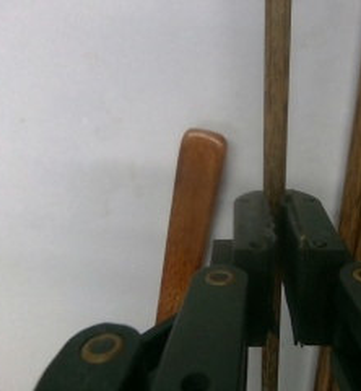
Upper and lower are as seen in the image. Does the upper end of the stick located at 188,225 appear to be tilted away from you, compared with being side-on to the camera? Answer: nope
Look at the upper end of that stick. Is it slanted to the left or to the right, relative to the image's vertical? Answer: to the right
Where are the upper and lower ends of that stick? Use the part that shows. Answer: 210,131 and 166,325
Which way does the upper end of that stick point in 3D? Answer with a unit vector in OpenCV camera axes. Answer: x=0.21, y=-0.96, z=-0.19
